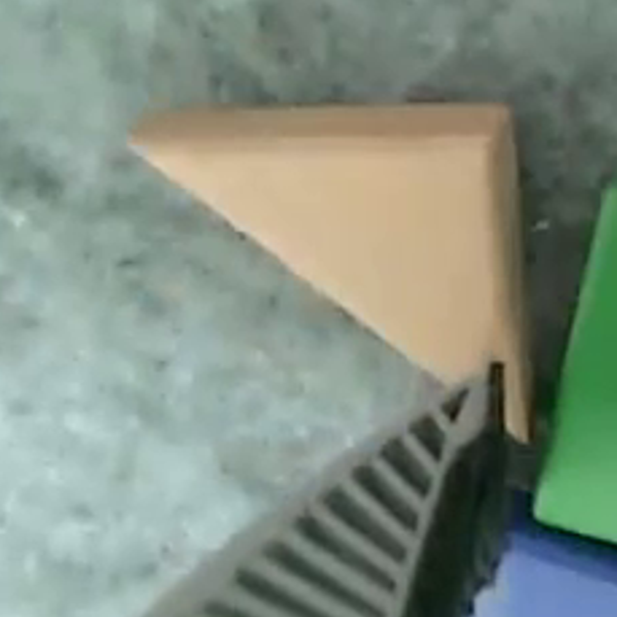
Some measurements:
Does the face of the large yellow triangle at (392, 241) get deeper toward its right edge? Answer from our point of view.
No.
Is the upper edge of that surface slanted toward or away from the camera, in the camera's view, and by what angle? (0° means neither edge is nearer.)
Toward by 29°.
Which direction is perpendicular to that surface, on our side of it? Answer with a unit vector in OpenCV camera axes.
[-0.35, 0.51, -0.79]
